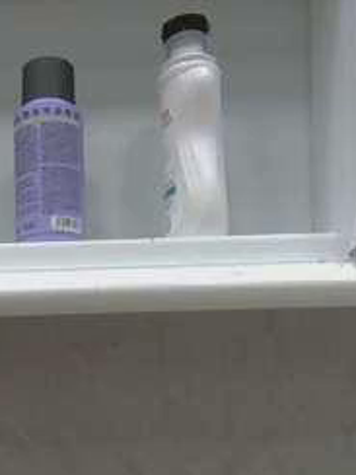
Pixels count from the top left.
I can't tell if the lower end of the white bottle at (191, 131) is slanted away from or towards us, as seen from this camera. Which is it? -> towards us
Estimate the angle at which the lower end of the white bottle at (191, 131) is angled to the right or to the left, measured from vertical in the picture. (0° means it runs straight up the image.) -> to the right by 3°
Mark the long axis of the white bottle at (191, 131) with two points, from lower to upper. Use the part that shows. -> (197, 237) and (185, 14)
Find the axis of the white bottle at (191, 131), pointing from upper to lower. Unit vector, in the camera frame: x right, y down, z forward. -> [0.07, 0.95, -0.31]
